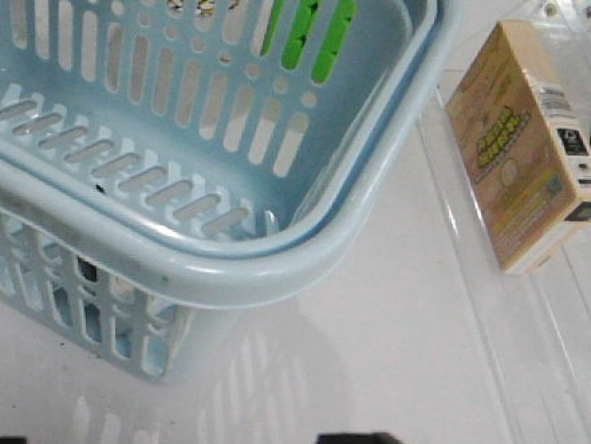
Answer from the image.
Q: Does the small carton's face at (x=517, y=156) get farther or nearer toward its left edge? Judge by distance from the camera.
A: farther
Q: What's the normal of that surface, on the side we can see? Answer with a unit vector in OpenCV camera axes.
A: x=-0.95, y=-0.04, z=-0.30
